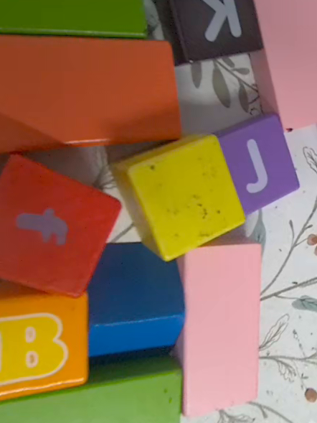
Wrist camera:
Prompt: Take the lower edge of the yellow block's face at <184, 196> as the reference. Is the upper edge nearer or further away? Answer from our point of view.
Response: Nearer.

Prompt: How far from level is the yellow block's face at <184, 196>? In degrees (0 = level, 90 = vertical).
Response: 2 deg.

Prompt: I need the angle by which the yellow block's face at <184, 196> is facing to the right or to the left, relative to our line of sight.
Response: 16 deg right.

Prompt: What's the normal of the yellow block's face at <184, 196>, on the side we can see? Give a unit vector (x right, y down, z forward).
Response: x=0.23, y=0.17, z=-0.96

